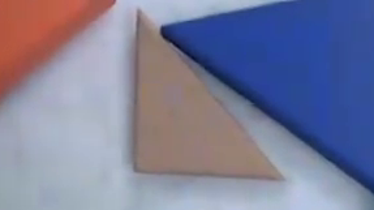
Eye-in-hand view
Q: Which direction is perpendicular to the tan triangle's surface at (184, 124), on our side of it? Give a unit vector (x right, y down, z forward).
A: [-0.17, -0.11, -0.98]
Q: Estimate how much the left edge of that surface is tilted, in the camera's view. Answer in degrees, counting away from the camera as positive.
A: 10
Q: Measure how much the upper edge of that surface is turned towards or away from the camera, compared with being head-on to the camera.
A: 5 degrees away.
